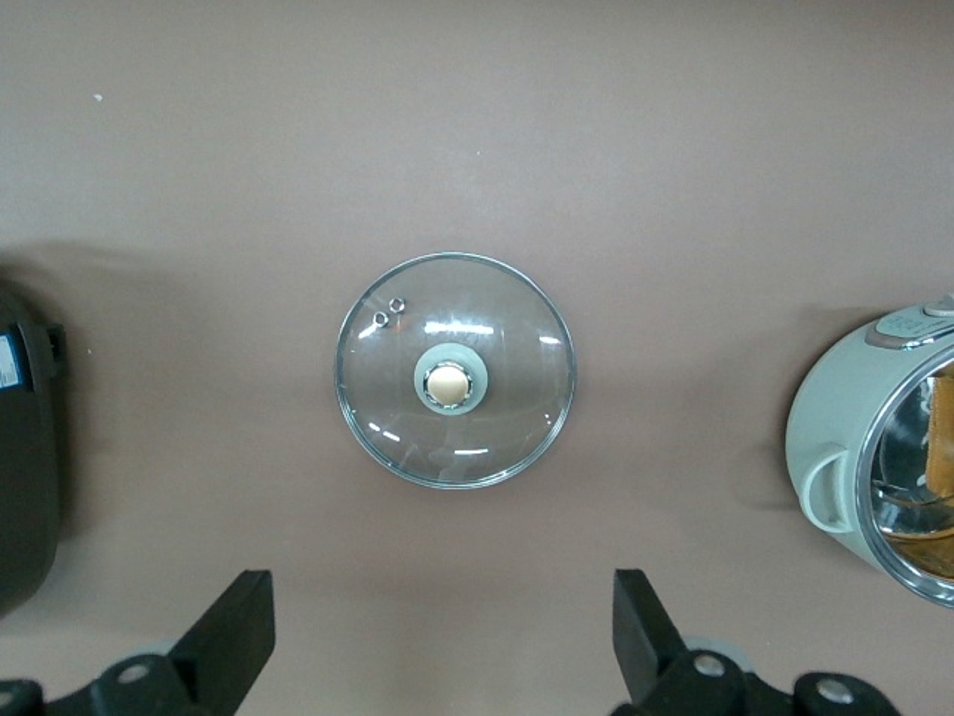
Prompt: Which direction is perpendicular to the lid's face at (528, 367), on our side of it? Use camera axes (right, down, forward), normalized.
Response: x=-0.03, y=0.16, z=-0.99

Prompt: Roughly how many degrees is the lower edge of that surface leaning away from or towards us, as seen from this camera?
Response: 10 degrees away

